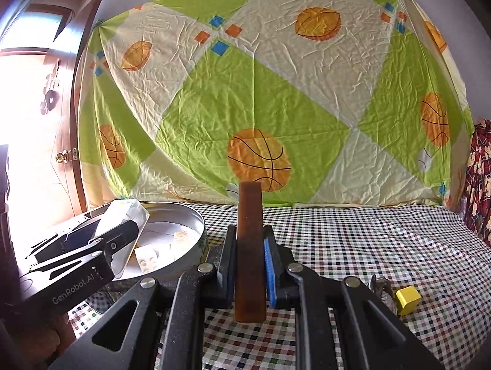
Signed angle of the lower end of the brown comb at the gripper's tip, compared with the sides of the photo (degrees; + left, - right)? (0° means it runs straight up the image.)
-1
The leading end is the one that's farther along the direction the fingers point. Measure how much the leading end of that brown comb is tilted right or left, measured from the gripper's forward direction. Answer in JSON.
{"direction": "none", "degrees": 0}
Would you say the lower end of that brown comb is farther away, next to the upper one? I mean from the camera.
No.
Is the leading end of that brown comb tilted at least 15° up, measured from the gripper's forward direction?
Yes.
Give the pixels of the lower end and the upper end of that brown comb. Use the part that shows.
x=251, y=323 and x=249, y=181
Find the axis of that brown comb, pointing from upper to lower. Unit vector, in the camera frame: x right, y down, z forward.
[0.00, 0.75, -0.66]
